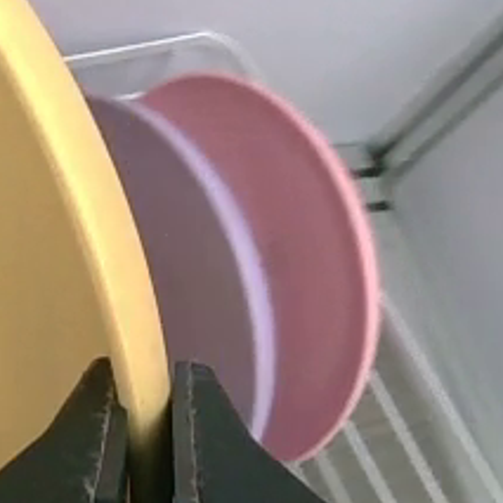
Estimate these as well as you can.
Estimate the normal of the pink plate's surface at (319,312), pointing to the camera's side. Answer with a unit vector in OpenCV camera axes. (-0.76, -0.01, -0.64)
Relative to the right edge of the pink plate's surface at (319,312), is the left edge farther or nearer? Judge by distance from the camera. Farther
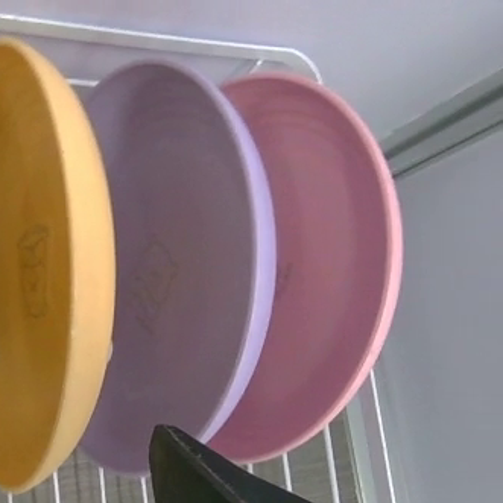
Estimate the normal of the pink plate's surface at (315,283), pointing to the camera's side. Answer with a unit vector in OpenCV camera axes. (-0.67, -0.13, -0.73)
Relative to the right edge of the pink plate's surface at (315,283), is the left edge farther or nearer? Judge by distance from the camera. Farther
